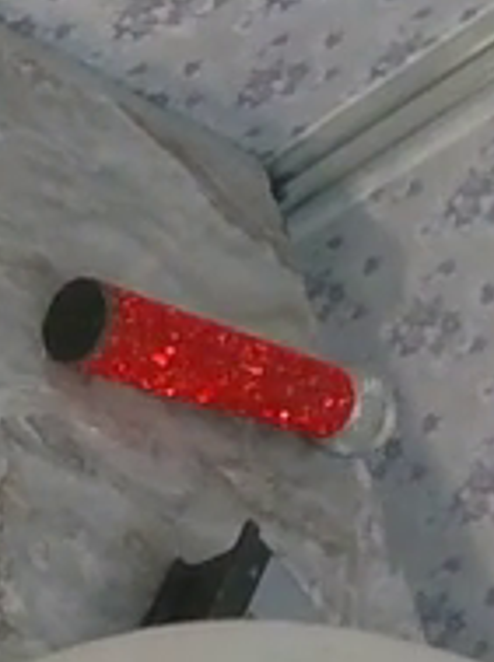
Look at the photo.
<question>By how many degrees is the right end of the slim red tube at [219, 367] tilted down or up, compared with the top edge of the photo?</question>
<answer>Down by 18 deg</answer>
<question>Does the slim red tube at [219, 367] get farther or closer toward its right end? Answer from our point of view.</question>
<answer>Farther</answer>
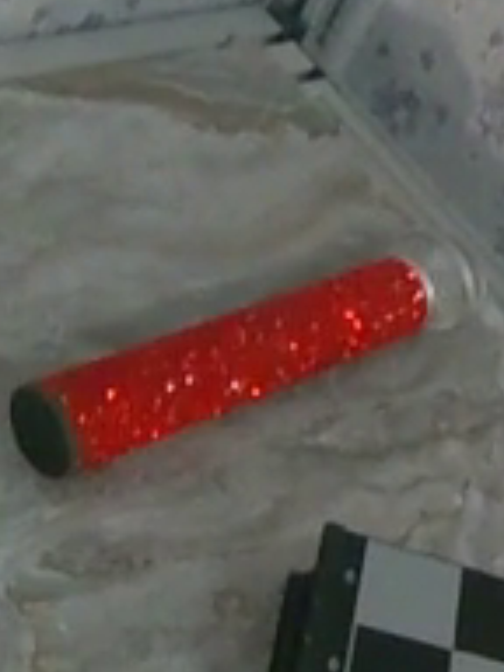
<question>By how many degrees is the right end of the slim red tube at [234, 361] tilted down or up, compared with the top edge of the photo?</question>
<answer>Up by 21 deg</answer>
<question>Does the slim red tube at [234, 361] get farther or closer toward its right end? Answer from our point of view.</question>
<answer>Farther</answer>
